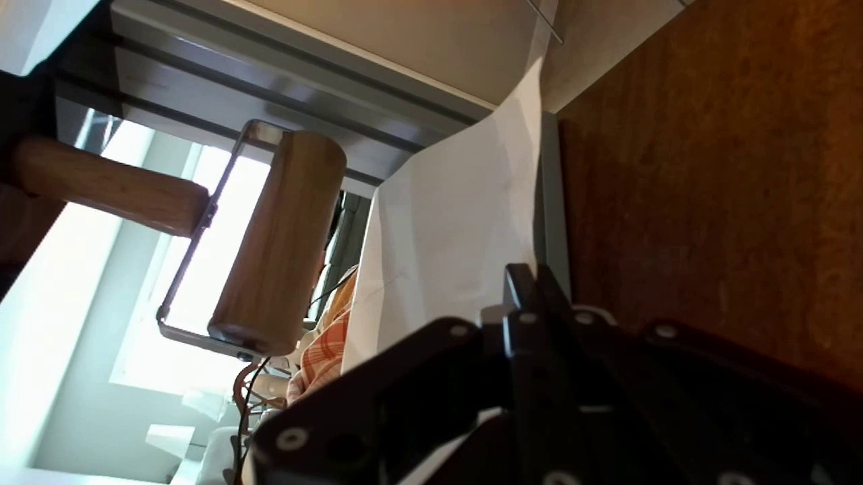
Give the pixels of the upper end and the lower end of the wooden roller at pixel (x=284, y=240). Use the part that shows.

(x=318, y=134) and (x=248, y=350)

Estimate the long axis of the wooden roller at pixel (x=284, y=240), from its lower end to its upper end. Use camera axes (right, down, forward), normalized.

(0.13, -0.86, 0.50)

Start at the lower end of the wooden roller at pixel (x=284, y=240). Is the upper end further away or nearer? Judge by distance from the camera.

further away

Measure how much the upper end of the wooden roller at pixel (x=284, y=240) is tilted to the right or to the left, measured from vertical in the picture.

18° right

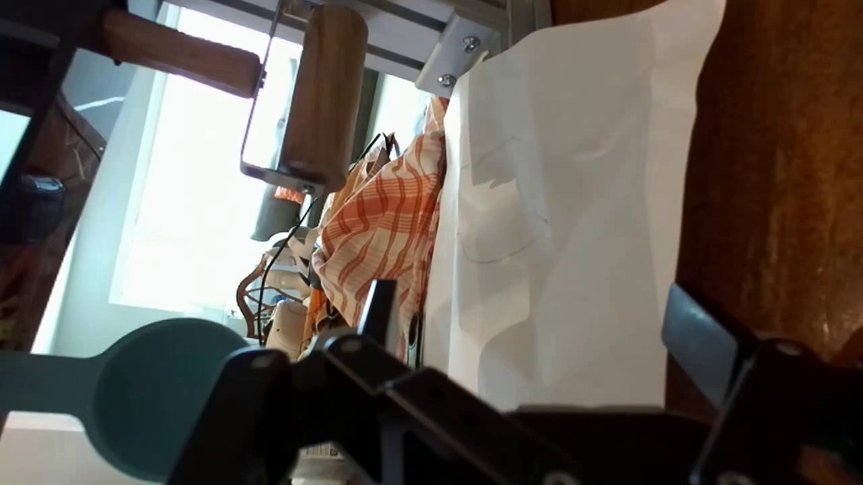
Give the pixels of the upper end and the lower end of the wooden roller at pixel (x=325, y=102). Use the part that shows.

(x=338, y=5) and (x=312, y=190)

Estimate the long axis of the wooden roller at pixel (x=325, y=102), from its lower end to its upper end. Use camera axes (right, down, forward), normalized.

(0.05, -0.94, 0.33)

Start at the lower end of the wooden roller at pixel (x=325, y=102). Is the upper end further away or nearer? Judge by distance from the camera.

further away

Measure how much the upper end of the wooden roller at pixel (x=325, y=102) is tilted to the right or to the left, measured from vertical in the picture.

8° right

